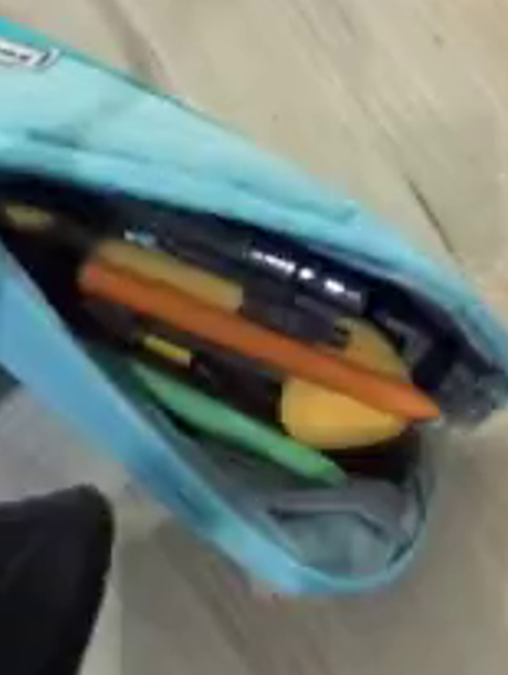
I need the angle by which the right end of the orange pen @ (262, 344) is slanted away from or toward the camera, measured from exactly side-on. 0 degrees
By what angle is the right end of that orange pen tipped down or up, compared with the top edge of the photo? 22 degrees down
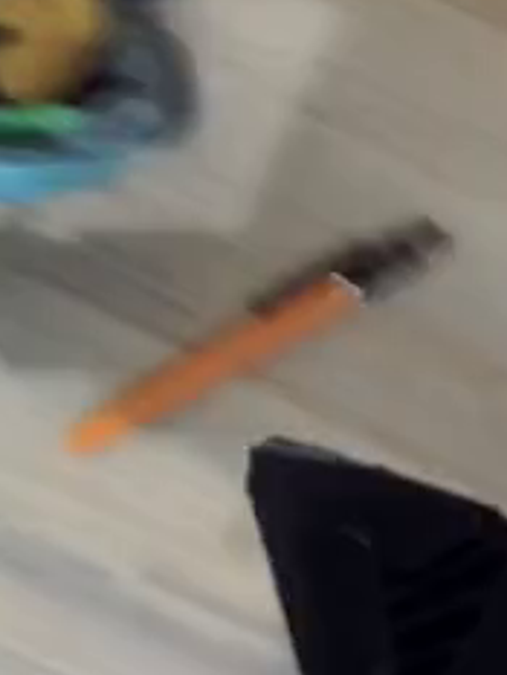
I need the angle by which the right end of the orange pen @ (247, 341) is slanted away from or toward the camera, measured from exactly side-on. 7 degrees toward
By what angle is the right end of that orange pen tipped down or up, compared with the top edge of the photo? 30 degrees up
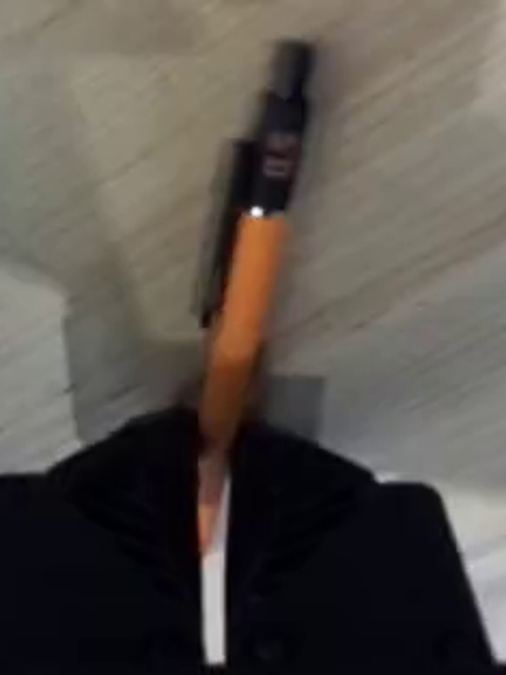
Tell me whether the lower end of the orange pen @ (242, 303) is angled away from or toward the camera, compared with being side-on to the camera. away
